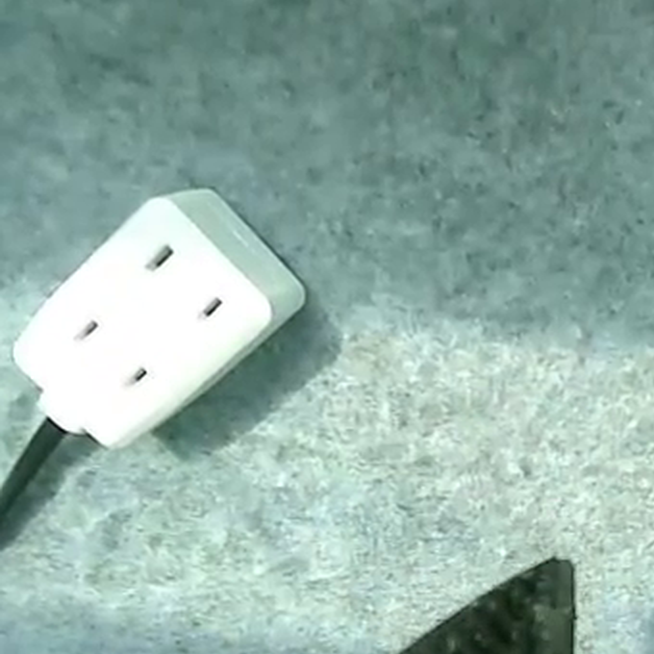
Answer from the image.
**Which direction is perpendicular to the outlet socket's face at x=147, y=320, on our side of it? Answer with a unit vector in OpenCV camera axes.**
[-0.36, 0.24, -0.90]

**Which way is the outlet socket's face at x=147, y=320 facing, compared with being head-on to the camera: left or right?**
Left.

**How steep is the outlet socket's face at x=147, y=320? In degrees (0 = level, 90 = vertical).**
4°.

